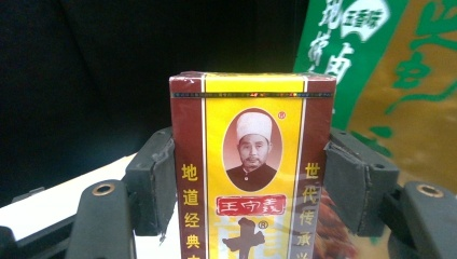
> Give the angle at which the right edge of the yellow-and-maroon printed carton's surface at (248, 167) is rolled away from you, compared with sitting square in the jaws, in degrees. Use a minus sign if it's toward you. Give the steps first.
Normal (right, down, forward): x=0.02, y=0.25, z=-0.97
Line between the fingertips: x=1.00, y=0.01, z=0.01
Result: 1
